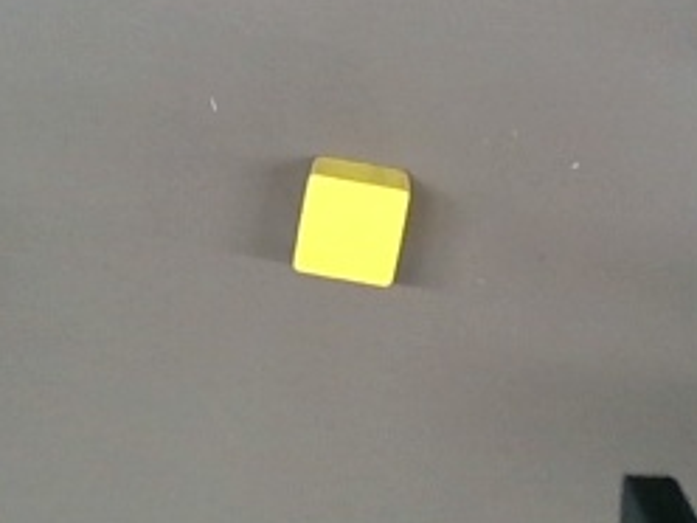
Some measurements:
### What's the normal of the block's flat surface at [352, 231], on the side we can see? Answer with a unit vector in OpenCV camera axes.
[-0.07, 0.28, -0.96]

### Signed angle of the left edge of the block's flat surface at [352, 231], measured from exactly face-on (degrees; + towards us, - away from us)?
-4

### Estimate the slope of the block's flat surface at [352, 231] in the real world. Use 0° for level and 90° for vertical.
0°

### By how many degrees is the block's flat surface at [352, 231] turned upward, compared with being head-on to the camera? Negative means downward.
-15

